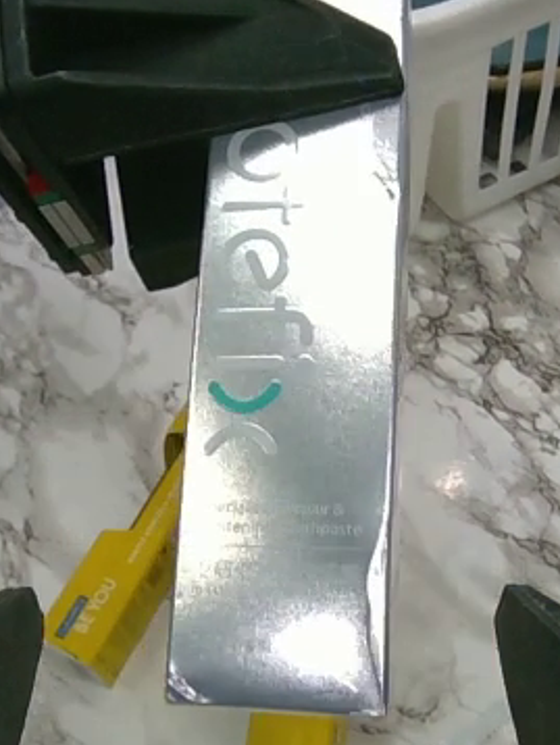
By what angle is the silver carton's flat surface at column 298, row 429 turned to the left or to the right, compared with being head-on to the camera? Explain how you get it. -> Normal (right, down, forward): [-0.18, -0.38, -0.91]
Result: 10° left
